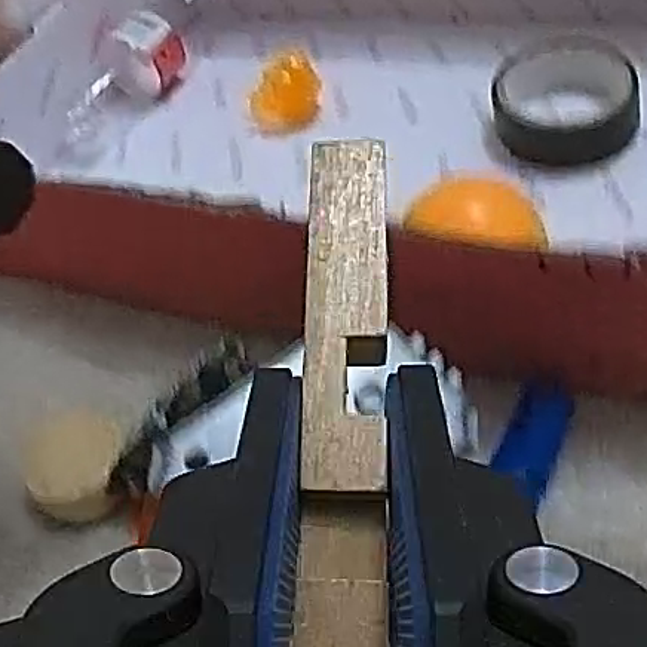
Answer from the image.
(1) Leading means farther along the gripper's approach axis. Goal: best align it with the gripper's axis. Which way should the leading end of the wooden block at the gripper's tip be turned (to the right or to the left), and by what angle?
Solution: Turn it to the left by 4°
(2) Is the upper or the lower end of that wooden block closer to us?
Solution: The lower end
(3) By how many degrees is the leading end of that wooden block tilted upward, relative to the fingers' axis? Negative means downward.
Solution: 27
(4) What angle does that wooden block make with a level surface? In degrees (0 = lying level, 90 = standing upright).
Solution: 1°
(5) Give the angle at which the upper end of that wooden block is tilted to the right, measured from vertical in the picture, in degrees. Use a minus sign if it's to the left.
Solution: 5
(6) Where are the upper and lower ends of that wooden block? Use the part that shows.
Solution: [360, 140] and [327, 496]
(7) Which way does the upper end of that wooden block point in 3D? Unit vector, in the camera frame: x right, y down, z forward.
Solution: (0.09, -0.79, 0.61)
